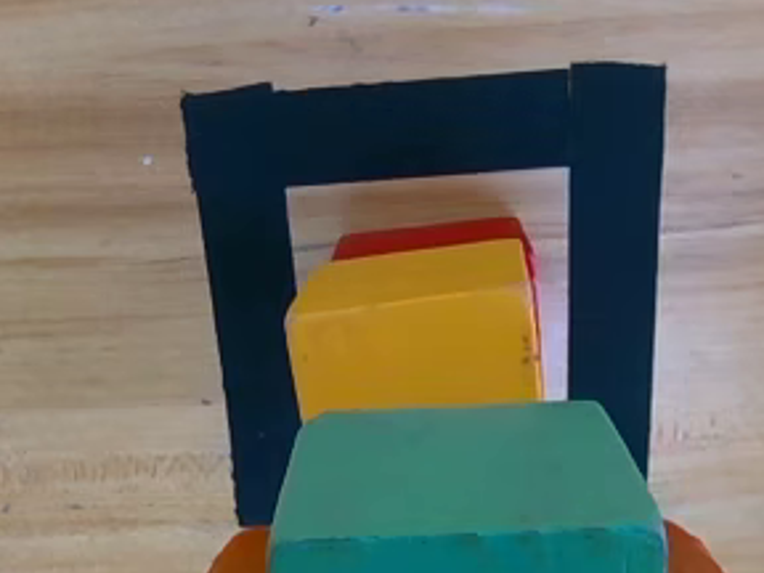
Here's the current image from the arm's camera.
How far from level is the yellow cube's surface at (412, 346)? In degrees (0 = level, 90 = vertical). 0 degrees
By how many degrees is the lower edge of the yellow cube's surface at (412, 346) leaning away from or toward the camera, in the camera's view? 16 degrees away
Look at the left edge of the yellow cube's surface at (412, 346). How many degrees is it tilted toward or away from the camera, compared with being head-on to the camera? 2 degrees away
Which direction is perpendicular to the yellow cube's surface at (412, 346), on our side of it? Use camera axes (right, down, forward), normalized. [-0.05, 0.23, -0.97]
